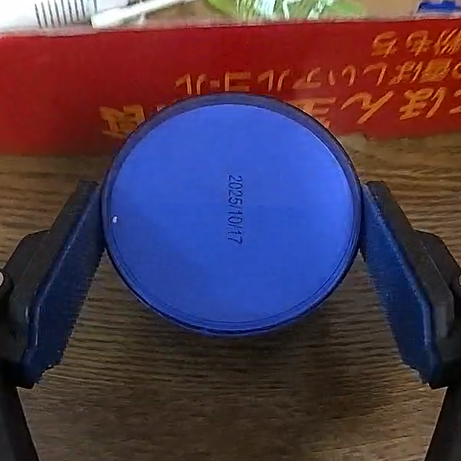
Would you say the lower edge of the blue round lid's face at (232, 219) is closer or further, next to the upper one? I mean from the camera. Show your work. Normal (right, down, forward): x=0.01, y=-0.31, z=-0.95
Result: closer
